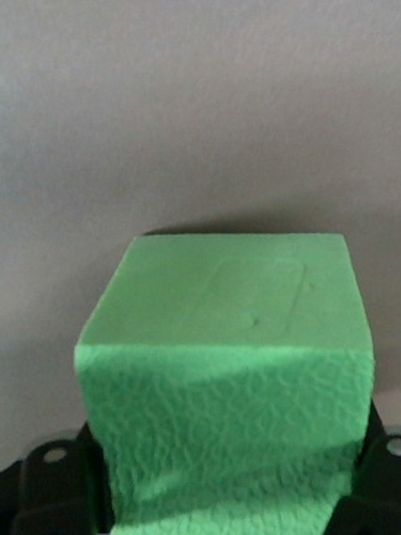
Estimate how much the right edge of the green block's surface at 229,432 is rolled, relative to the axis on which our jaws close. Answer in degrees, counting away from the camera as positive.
-1

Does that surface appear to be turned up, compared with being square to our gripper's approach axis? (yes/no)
No

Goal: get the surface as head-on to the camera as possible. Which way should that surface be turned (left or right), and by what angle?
Turn it right by 6 degrees

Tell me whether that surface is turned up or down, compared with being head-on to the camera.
Down

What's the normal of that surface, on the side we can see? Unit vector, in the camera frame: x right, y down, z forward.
x=-0.13, y=0.47, z=-0.87

